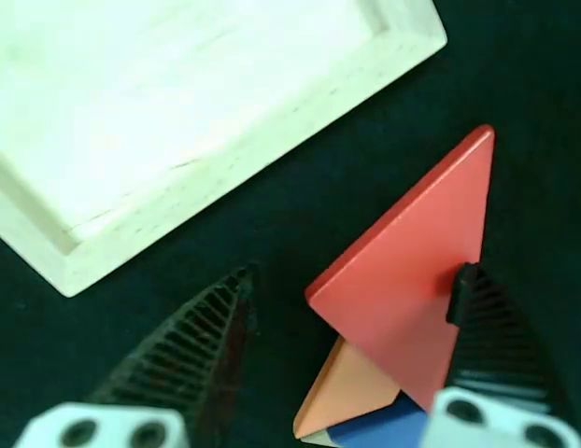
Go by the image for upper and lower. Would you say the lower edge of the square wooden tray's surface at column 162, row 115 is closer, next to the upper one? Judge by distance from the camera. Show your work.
Normal (right, down, forward): [0.05, 0.40, -0.92]
Result: no
